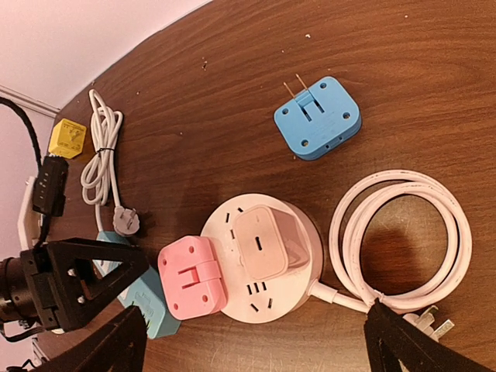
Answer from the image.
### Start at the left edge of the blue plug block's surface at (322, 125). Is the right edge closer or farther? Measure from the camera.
Closer.

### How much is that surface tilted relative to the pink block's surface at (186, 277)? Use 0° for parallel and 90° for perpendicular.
1°.

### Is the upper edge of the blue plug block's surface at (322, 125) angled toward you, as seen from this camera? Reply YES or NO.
NO

